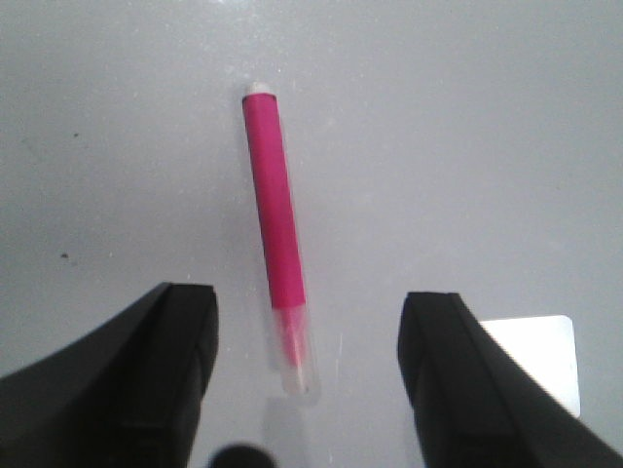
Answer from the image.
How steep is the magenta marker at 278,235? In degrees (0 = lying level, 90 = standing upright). 4 degrees
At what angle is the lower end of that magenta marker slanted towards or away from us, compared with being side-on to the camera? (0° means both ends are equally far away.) away by 4 degrees
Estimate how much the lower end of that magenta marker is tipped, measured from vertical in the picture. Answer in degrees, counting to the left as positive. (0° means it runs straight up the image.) -8
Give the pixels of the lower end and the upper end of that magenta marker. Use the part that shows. 300,393 and 257,83
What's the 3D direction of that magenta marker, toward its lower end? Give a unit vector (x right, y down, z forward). (0.14, 0.99, 0.06)
